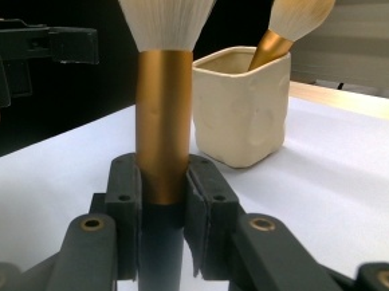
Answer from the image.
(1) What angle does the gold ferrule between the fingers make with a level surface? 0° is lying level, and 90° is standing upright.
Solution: 70 degrees.
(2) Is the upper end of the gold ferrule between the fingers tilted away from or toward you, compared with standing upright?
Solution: Away from me.
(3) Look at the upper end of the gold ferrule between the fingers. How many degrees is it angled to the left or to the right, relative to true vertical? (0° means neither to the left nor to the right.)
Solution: To the right by 12 degrees.
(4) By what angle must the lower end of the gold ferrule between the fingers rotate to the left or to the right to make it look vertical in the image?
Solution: Turn it to the right by 1 degree.
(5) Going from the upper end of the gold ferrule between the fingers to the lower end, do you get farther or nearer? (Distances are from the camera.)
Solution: Farther.
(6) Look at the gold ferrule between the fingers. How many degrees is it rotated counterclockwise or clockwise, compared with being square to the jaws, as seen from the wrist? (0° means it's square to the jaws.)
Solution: 0 degrees.
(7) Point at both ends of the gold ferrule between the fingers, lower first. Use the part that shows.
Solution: (160, 204) and (164, 50)
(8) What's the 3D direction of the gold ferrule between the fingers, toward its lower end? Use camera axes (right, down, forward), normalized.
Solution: x=-0.05, y=0.97, z=0.22
